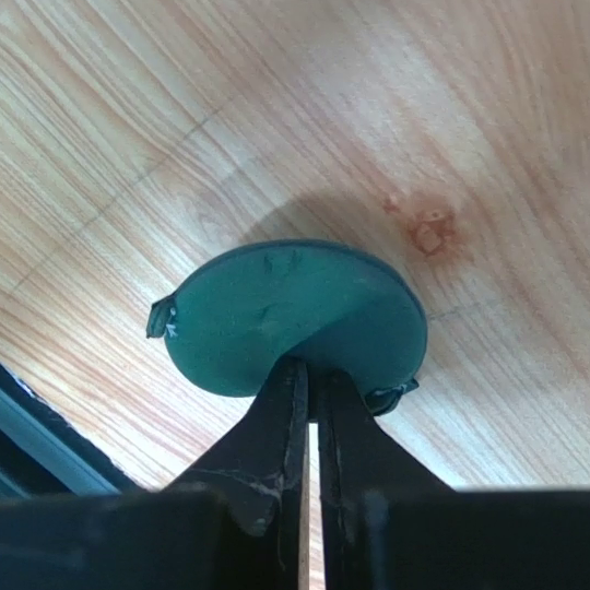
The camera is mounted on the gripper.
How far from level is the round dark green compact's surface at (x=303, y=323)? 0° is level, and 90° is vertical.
10°
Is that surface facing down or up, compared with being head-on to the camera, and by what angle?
33° down
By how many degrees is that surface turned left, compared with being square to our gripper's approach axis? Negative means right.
6
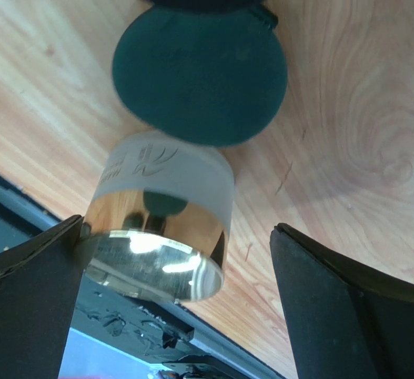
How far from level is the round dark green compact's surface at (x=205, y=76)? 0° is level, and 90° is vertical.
5°
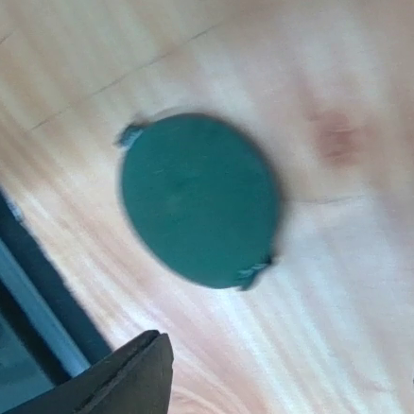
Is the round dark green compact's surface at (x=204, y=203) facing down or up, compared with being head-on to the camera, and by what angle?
23° down
